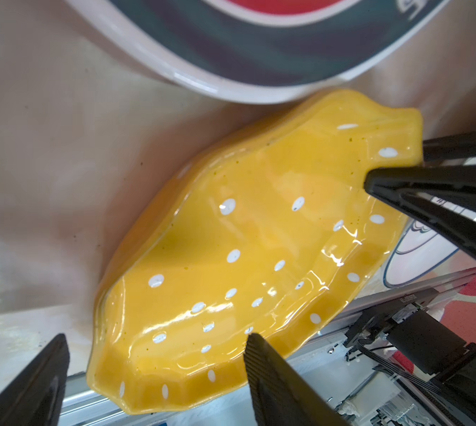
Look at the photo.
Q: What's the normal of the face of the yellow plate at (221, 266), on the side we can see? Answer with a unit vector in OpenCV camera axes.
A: x=0.57, y=0.49, z=-0.66
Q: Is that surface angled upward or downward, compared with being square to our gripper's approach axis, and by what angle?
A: 4 degrees downward.
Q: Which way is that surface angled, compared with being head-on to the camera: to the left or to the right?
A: To the right.
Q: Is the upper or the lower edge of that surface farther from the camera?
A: The lower edge.
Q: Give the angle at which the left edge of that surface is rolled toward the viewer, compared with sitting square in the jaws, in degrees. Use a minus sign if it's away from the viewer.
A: 19
